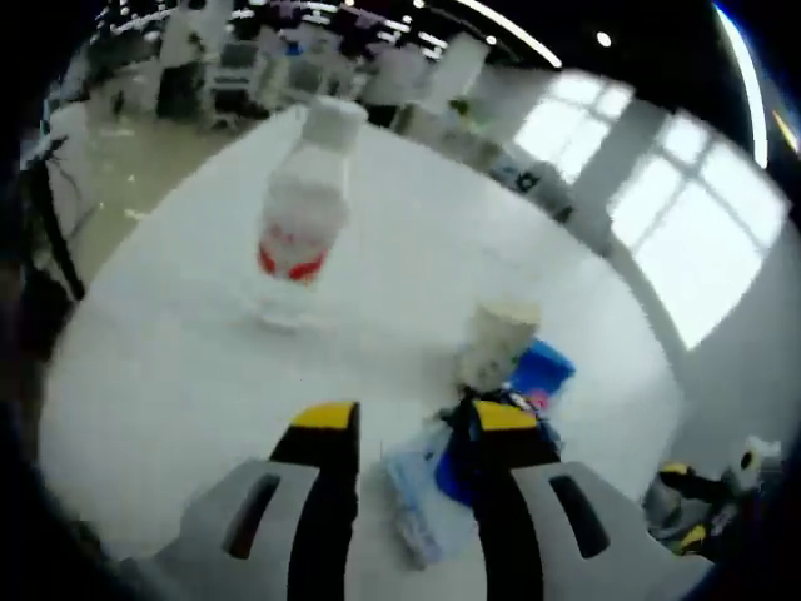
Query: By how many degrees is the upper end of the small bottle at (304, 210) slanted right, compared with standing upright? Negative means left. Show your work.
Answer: Ends: upper (342, 100); lower (282, 325)
Axis, lower to upper (right, down, forward): [0.39, -0.71, -0.59]
Up: [0.43, -0.61, -0.66]
Result: -1
